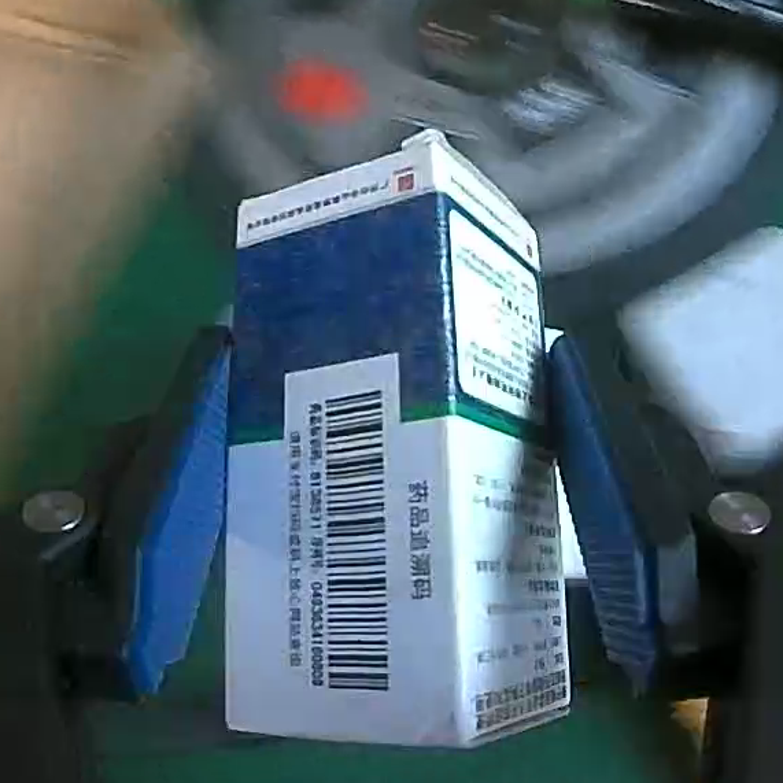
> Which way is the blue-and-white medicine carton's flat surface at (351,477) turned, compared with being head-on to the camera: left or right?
Left.
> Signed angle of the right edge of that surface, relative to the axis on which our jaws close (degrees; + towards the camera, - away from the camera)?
28
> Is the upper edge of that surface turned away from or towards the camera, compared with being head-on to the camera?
Away from the camera.
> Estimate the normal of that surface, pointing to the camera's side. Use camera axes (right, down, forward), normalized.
(-0.47, -0.21, -0.86)
